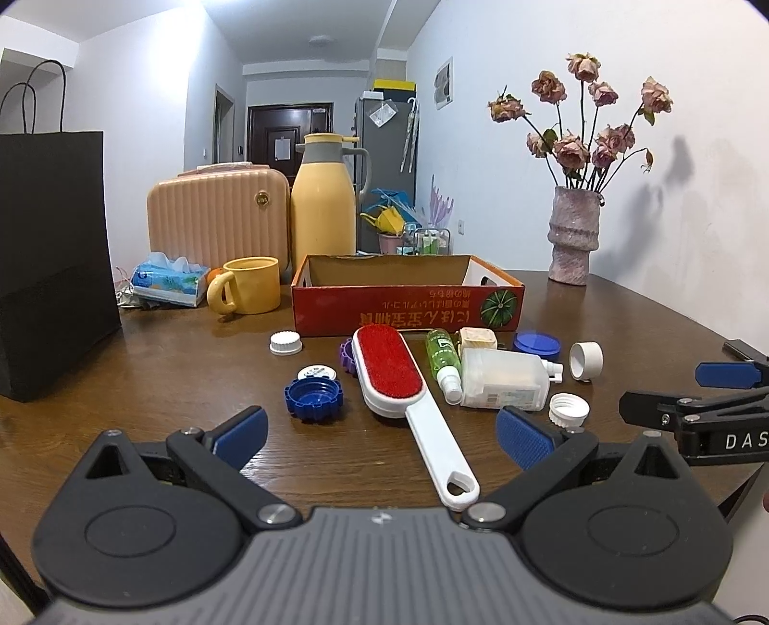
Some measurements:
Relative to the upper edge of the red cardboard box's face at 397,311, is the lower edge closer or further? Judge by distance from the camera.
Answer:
Further.
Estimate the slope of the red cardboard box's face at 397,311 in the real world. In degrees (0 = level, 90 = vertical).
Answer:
87°.
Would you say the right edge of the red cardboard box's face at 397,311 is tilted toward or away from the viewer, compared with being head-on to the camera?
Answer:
Away.
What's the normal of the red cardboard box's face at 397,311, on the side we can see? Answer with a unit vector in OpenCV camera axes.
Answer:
(0.13, 0.39, -0.91)
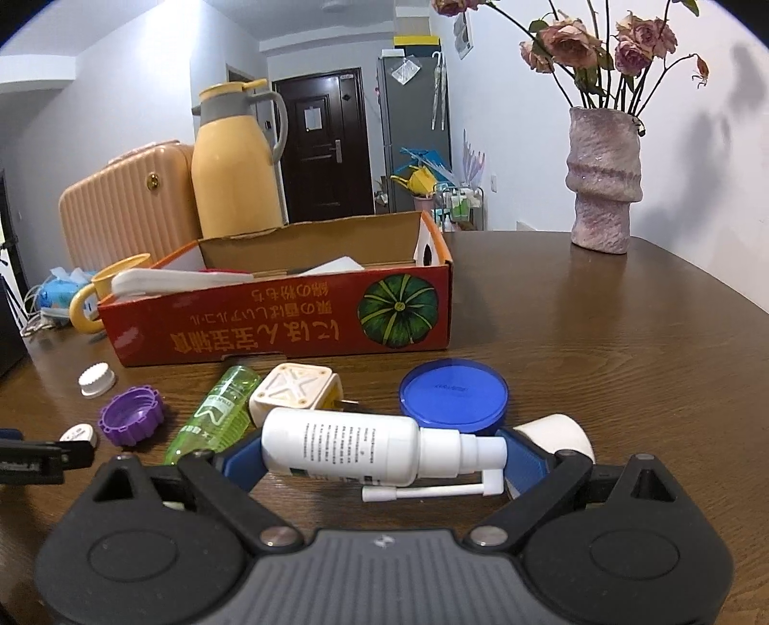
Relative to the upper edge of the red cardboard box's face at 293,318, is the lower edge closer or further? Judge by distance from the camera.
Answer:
Further.
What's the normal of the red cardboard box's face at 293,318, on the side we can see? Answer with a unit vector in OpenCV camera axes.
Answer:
(-0.01, 0.48, -0.88)
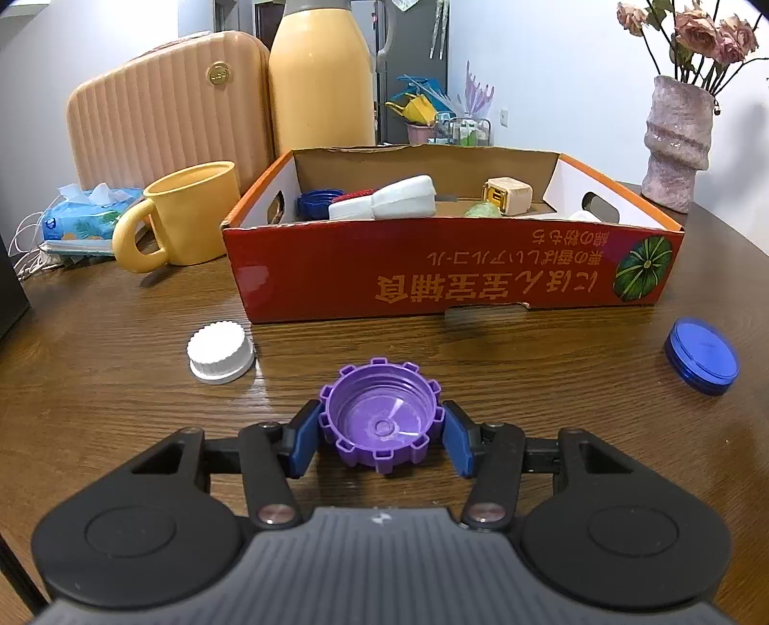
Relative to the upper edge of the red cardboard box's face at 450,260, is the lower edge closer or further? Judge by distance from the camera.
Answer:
Further.
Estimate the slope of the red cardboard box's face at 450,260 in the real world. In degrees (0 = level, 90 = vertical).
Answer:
87°.
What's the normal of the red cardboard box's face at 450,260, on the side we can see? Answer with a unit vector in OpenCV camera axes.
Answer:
(0.06, 0.65, -0.75)
